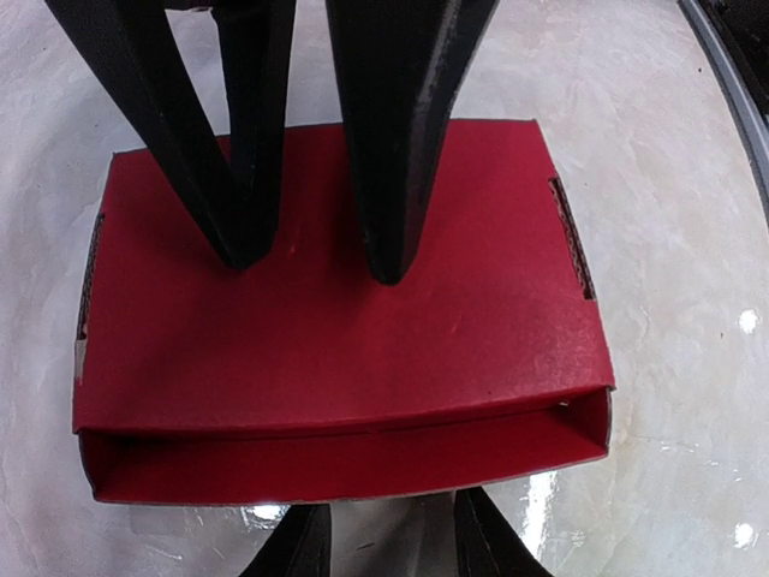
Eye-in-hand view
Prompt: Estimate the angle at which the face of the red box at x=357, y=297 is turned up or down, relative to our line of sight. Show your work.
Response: Normal (right, down, forward): (0.04, -0.39, -0.92)
Result: 21° up.

